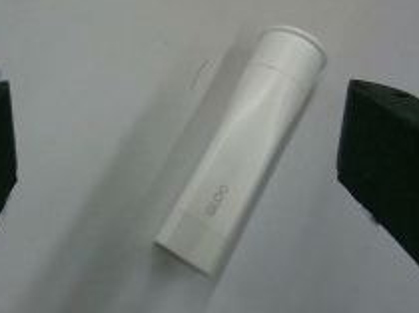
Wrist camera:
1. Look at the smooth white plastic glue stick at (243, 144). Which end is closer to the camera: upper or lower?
the lower end
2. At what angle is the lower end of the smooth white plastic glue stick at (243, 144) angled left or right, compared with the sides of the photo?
left by 26°
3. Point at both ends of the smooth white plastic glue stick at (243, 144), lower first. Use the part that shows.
(185, 261) and (300, 30)
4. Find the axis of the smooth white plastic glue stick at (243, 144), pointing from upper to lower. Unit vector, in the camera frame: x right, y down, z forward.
x=-0.46, y=0.85, z=-0.26
